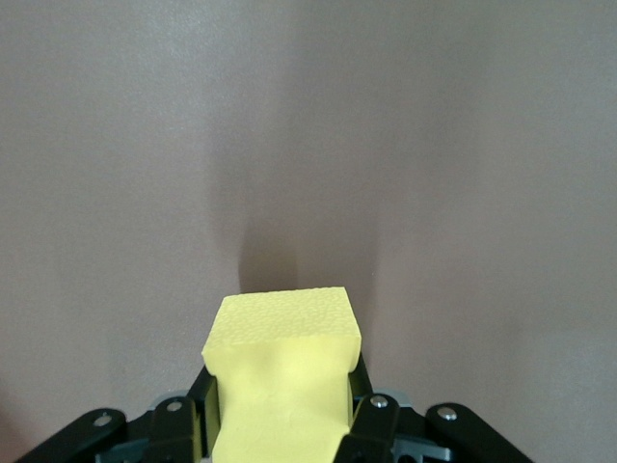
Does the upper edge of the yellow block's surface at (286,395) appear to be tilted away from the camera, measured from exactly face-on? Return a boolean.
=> False
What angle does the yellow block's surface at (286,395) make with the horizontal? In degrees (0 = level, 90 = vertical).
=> 3 deg.
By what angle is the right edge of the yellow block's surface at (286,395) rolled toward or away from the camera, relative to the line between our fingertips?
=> Away from the camera by 3 deg.
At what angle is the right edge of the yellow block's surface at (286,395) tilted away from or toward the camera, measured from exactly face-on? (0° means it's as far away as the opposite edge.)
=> 0 deg.
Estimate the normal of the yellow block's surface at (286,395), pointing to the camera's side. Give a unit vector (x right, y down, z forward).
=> x=0.05, y=0.10, z=-0.99
